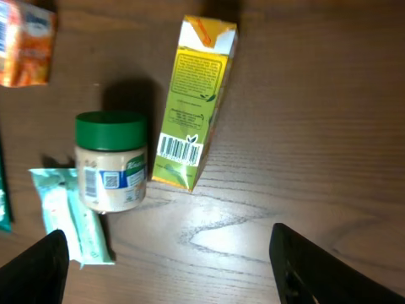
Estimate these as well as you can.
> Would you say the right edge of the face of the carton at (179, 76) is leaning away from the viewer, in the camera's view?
No.
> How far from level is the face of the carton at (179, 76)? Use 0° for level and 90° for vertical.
4°.
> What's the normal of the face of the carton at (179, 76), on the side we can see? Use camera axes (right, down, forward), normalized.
x=-0.17, y=0.23, z=-0.96
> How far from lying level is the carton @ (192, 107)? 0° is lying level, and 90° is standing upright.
2°.
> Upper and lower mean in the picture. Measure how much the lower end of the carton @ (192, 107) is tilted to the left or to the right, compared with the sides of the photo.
Left by 10°.
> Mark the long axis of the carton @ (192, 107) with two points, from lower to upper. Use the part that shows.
(177, 188) and (209, 18)
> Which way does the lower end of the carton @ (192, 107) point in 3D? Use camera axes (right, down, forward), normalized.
x=-0.19, y=0.94, z=0.27
